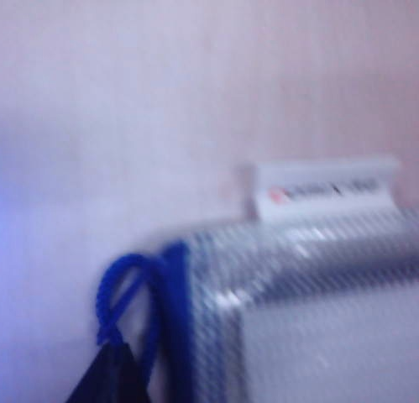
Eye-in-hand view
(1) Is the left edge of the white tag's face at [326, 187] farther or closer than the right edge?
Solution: closer
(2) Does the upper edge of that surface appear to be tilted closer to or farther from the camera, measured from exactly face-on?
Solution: farther
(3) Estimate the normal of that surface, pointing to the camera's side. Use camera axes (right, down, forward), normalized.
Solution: x=0.18, y=-0.11, z=-0.98
